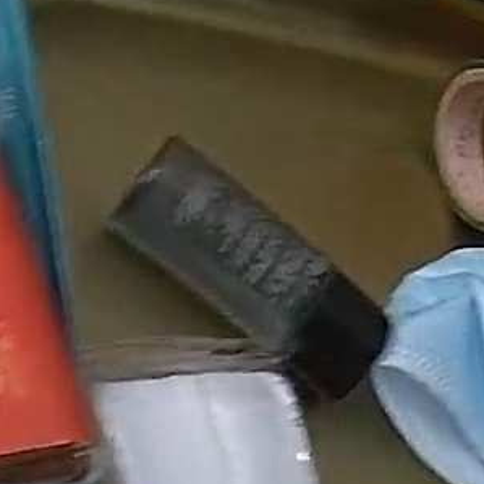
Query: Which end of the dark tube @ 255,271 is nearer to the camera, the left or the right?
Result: The left end
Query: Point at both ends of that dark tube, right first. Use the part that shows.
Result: 367,375 and 138,173
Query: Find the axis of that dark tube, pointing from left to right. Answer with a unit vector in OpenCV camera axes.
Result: [0.76, 0.63, 0.17]
